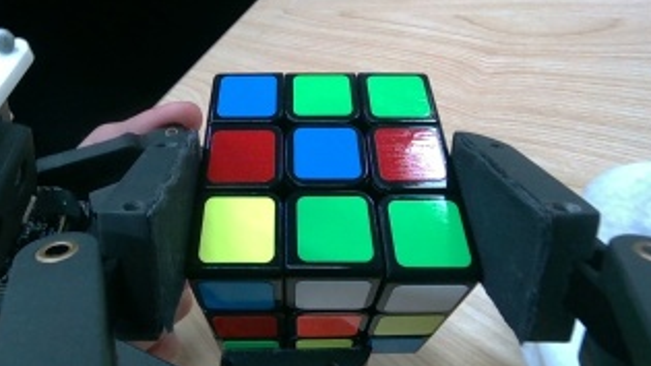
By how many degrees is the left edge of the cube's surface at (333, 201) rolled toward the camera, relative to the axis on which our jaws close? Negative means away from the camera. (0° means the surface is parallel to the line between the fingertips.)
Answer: 1
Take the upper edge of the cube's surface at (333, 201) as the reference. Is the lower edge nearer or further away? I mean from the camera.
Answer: Nearer
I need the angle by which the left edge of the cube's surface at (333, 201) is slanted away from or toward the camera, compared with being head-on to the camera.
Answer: Toward the camera by 7°
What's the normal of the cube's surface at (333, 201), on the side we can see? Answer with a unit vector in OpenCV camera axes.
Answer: x=0.09, y=-0.52, z=-0.85
